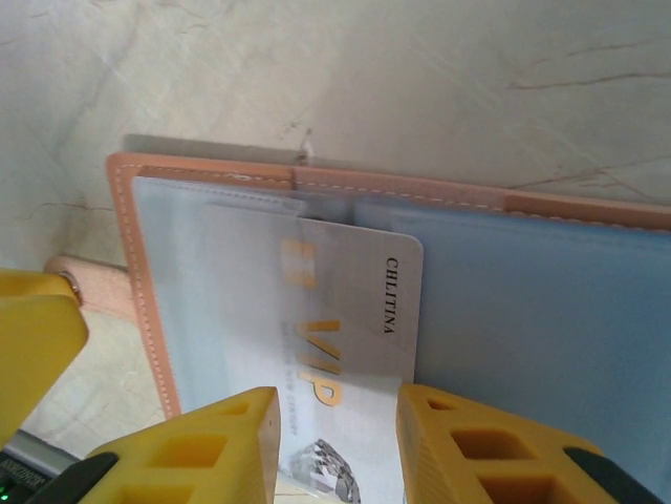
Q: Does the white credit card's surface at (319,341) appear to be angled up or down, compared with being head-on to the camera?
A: Down
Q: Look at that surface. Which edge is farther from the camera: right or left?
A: Left
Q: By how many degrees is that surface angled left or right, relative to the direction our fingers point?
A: 26° left
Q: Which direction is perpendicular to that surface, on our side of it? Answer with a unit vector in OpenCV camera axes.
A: [-0.43, 0.36, -0.83]
